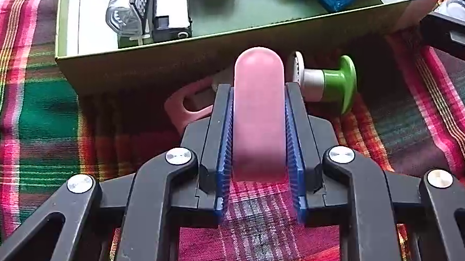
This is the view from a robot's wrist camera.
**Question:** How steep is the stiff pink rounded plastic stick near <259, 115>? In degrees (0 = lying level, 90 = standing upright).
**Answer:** 12°

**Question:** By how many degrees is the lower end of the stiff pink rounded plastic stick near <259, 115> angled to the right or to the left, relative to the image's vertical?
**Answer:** to the left by 2°

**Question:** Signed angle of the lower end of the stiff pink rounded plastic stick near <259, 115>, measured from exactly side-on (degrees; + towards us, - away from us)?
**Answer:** 12

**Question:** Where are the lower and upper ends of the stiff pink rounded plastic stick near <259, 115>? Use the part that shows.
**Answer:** <256, 182> and <261, 47>

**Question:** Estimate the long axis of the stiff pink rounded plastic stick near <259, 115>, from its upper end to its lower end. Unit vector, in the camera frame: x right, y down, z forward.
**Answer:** (-0.07, 0.99, -0.15)

